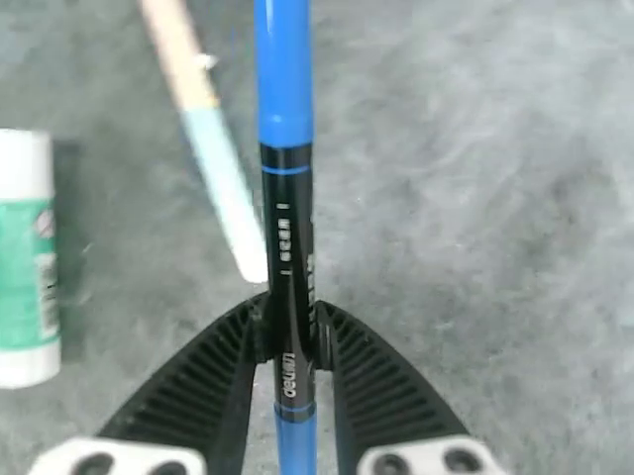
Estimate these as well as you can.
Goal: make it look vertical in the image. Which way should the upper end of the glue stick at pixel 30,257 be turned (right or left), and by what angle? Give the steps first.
Ends: upper 33,131; lower 29,386
Result: Turn it 1° left
